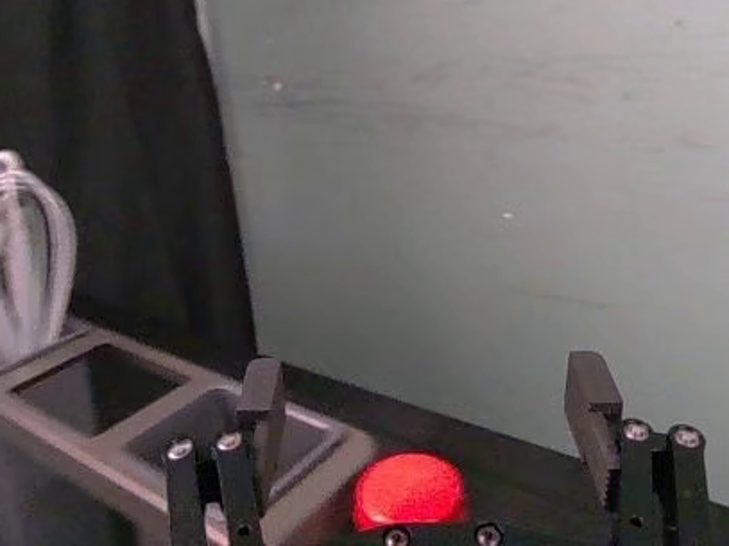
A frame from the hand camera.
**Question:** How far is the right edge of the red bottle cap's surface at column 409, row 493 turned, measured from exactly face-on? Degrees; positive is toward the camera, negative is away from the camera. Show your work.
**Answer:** Normal (right, down, forward): (-0.09, -0.83, -0.55)
Result: 5

